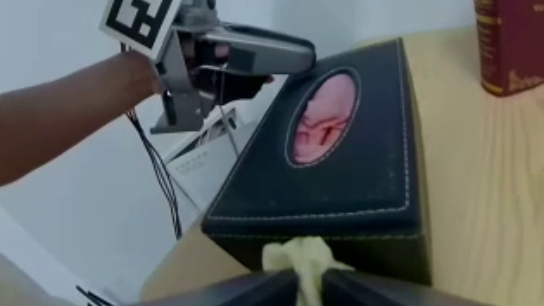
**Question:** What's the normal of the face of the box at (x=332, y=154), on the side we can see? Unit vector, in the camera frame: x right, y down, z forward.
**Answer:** [-0.46, -0.71, -0.53]

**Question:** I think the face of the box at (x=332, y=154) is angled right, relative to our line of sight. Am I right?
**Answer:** no

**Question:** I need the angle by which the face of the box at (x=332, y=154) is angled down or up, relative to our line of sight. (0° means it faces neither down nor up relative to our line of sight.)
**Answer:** 48° up

